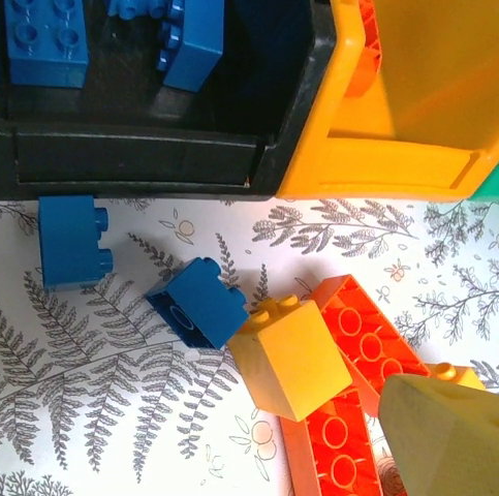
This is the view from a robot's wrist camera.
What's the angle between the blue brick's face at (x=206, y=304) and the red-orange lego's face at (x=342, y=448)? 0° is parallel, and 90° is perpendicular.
4 degrees
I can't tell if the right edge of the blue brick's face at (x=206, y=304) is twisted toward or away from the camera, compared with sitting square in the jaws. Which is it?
away
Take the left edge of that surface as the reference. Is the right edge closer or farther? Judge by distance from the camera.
farther
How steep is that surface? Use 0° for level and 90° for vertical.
1 degree
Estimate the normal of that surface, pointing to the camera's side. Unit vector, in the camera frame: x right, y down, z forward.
x=0.48, y=-0.20, z=-0.85
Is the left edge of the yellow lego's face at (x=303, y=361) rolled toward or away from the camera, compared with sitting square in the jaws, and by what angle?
18 degrees toward
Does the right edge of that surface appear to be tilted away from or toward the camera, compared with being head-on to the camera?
away
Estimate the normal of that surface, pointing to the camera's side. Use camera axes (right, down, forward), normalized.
x=0.47, y=-0.20, z=-0.86
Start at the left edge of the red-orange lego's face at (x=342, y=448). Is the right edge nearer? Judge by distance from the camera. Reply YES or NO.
NO
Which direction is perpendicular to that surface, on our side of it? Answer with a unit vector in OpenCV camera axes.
x=0.42, y=-0.22, z=-0.88
